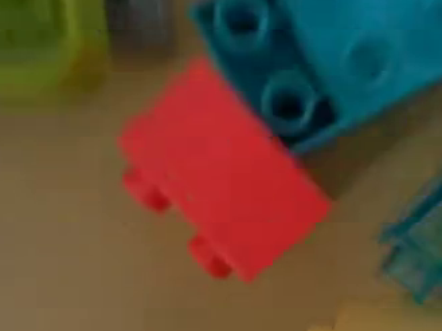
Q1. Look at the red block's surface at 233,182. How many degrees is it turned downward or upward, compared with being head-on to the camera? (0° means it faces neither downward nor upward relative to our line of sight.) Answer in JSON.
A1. {"direction": "none", "degrees": 0}

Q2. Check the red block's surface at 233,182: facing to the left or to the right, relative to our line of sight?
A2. left

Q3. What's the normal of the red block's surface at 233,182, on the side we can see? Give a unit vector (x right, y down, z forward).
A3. (-0.20, -0.03, -0.98)

